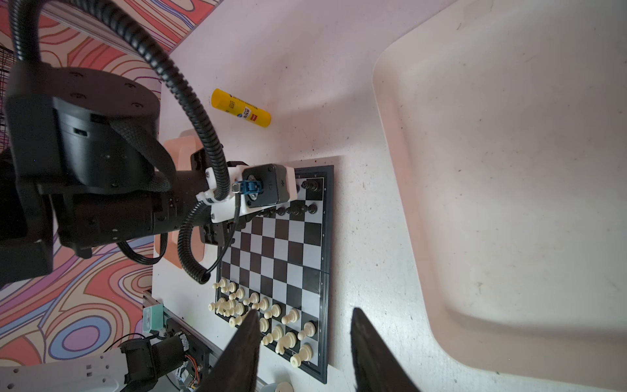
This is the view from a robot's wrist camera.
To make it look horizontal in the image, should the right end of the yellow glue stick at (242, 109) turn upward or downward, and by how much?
Turn it up by 24°.
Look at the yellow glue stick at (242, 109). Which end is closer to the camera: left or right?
Left.
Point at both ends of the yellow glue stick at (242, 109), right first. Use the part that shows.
(270, 122) and (211, 95)
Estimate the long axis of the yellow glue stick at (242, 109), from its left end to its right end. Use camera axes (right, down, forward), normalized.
(0.60, 0.07, 0.80)
